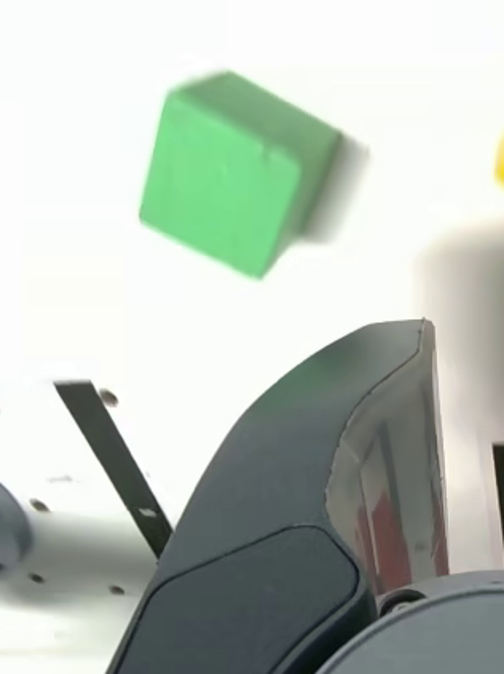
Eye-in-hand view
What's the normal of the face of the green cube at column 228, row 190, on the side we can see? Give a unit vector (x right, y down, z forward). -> x=-0.35, y=0.50, z=-0.79
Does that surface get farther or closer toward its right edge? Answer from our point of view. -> closer
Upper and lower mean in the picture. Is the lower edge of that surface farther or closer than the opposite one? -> farther
